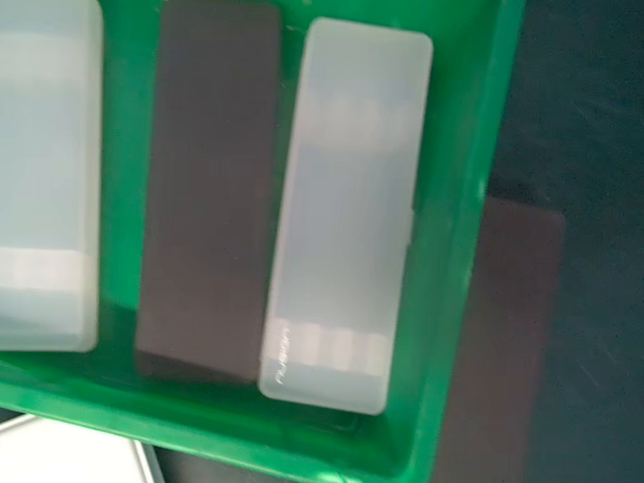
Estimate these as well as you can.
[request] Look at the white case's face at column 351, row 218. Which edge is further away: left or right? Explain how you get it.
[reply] Normal (right, down, forward): (0.21, -0.25, -0.95)
Result: Right
